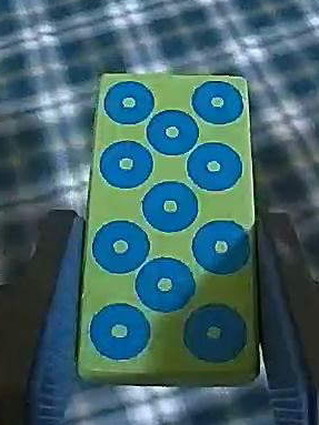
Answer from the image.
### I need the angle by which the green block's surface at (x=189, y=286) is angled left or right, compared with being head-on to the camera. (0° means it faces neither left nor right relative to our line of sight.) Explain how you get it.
Normal (right, down, forward): x=0.03, y=-0.35, z=-0.94
Result: 4 degrees right

